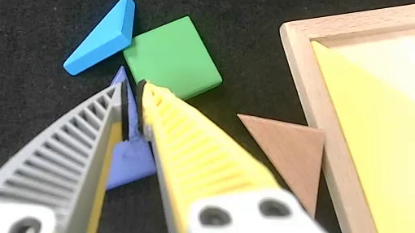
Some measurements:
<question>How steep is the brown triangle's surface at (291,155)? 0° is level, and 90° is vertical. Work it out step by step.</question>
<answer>Normal (right, down, forward): [0.09, -0.15, -0.99]
Up: [0.14, -0.19, -0.97]
Result: 4°.</answer>
